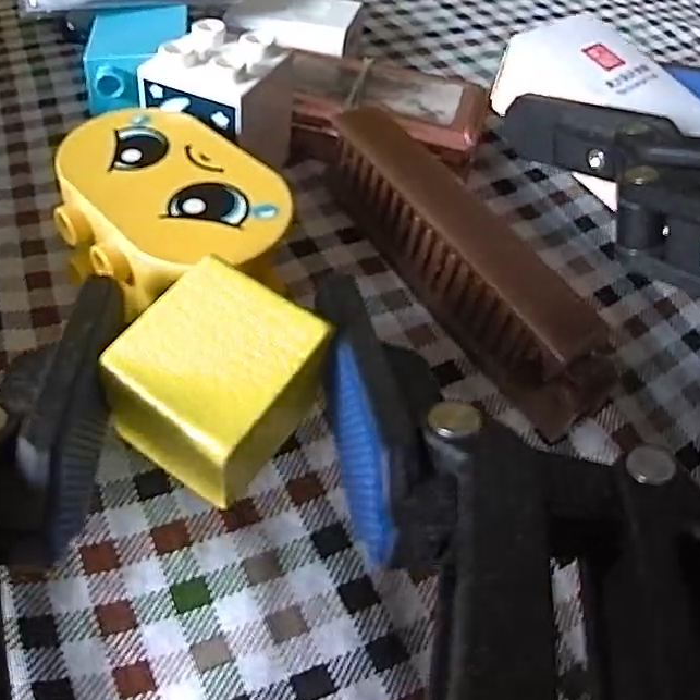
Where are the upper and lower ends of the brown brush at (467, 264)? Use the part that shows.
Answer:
(331, 125) and (597, 405)
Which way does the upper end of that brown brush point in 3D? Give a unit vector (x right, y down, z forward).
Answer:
[-0.51, -0.72, 0.48]
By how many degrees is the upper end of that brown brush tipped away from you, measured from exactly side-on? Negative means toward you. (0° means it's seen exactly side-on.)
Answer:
30
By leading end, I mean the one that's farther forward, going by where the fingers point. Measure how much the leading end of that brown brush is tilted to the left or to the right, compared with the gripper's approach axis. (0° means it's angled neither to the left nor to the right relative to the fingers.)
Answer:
23° to the left.
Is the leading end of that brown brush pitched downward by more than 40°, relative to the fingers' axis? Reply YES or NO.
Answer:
NO
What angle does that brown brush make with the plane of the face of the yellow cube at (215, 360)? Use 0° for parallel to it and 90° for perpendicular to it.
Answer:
8°.
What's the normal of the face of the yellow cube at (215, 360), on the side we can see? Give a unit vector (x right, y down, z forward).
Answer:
[0.14, -0.48, -0.87]
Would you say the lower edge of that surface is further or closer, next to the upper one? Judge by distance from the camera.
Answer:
Closer.
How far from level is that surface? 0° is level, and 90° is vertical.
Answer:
9°.
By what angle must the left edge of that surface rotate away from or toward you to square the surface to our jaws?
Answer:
Turn it 2° toward me.
